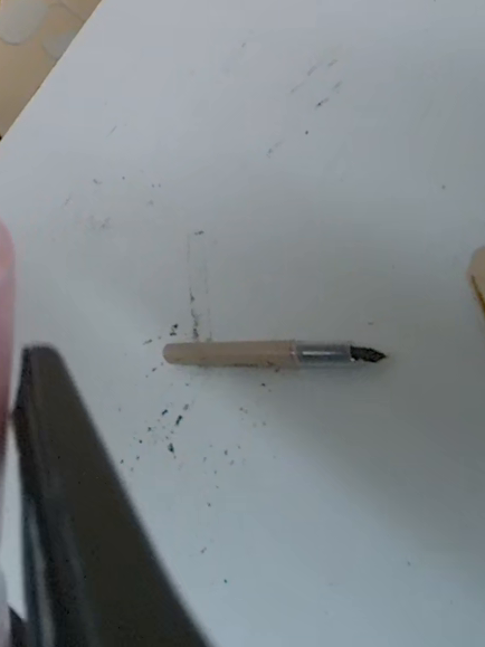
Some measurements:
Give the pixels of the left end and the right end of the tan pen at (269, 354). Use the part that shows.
(164, 354) and (384, 354)
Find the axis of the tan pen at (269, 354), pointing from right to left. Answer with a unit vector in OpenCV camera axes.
[-0.82, 0.09, 0.57]
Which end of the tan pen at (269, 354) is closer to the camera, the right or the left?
Right.
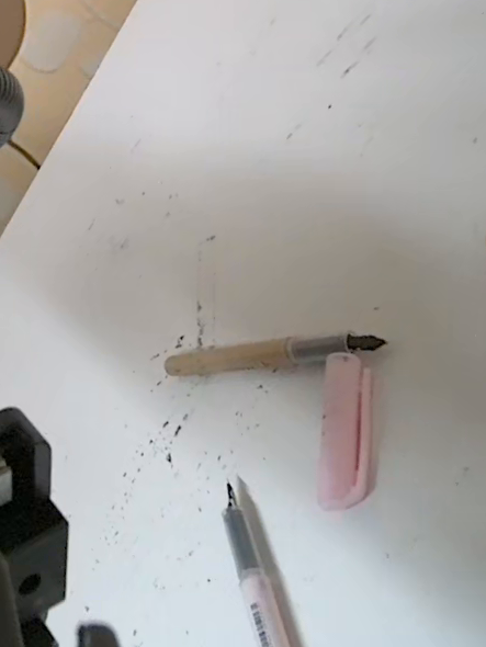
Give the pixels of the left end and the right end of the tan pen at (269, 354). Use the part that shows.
(164, 366) and (385, 340)
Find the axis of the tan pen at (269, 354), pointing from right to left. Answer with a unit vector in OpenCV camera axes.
[-0.74, 0.13, 0.66]
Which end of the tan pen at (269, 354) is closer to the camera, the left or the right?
Right.
